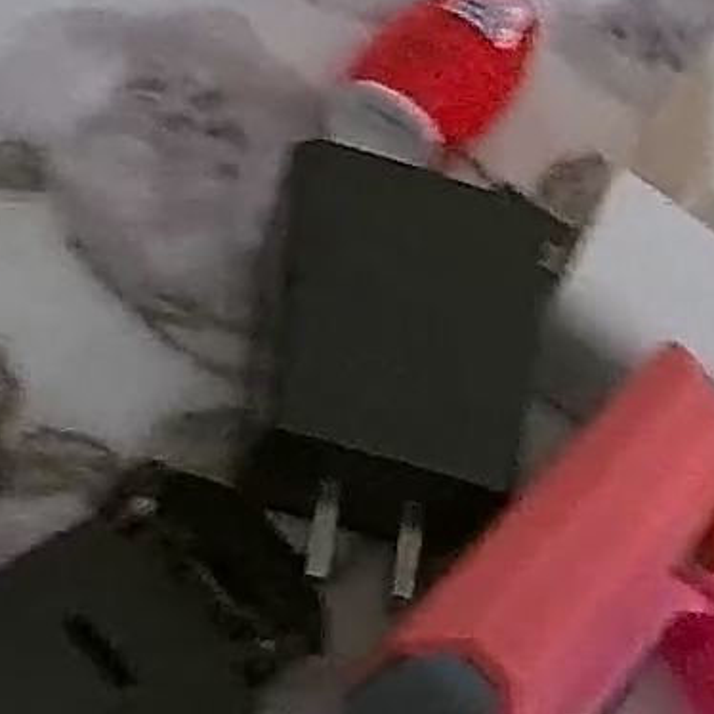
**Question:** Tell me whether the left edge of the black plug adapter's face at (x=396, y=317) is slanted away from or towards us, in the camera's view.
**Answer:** towards us

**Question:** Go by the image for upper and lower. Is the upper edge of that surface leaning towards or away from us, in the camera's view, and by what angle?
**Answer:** away from us by 29°

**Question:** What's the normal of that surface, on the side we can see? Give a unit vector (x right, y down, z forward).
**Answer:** x=0.28, y=-0.43, z=-0.86

